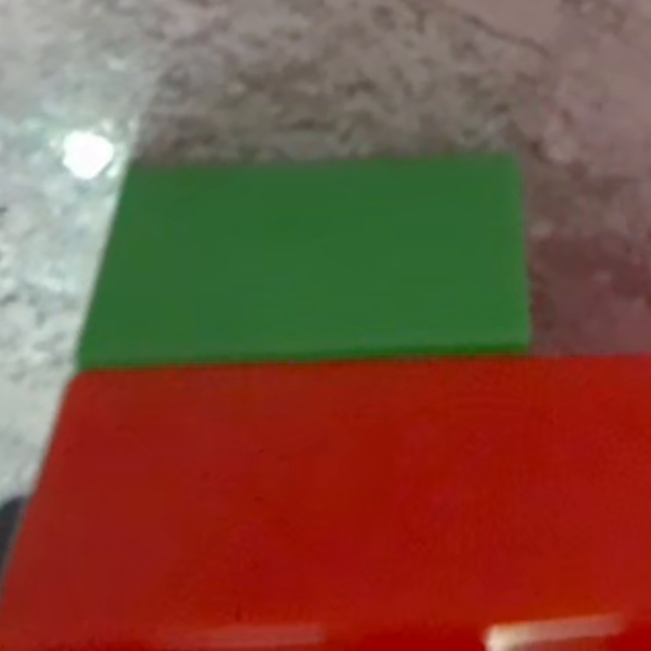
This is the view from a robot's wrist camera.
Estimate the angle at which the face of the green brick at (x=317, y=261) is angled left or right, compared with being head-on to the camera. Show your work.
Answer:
Normal (right, down, forward): x=-0.08, y=-0.67, z=-0.74
Result: 6° left
